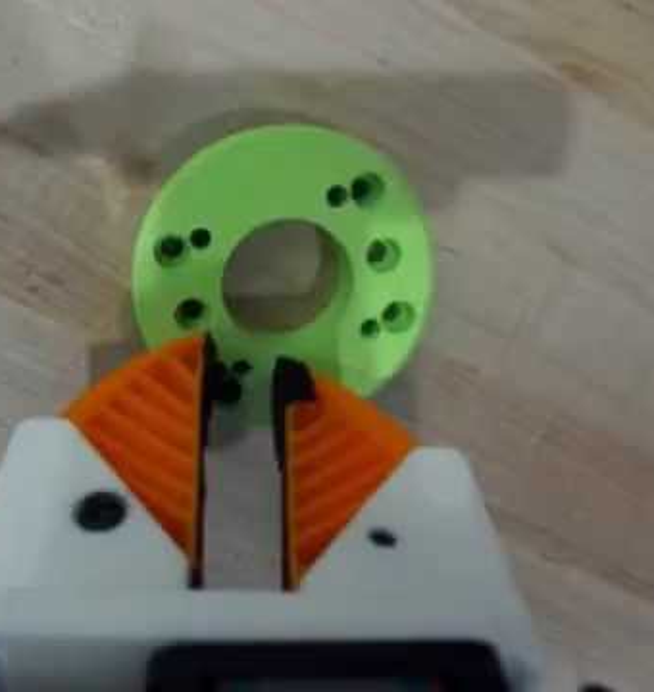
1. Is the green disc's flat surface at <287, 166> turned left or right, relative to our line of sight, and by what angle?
Right by 10°
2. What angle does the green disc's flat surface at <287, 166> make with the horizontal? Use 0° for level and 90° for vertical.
3°
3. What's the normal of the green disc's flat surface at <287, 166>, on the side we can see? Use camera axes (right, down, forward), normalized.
x=0.22, y=0.30, z=-0.93
